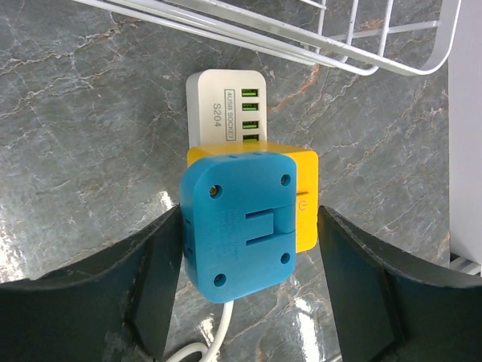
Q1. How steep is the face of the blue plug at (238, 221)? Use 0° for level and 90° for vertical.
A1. 5 degrees

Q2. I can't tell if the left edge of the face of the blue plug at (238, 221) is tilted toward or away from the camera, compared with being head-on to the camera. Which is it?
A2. toward

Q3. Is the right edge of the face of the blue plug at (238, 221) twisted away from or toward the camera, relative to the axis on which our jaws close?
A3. away

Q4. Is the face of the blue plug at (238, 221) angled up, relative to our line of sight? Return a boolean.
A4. false

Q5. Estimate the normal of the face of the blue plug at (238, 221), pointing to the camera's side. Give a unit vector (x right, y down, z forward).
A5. x=0.46, y=0.17, z=-0.87

